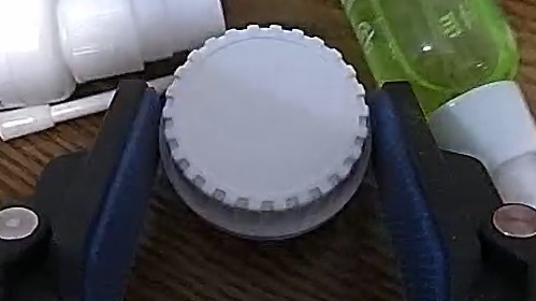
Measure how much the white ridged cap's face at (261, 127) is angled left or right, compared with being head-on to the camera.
0 degrees
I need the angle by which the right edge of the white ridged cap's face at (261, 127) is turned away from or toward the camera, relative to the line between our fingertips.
0 degrees
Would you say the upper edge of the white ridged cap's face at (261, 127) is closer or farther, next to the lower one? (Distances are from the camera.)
Farther
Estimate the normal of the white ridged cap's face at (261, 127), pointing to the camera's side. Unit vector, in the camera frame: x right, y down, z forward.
(0.01, -0.31, -0.95)
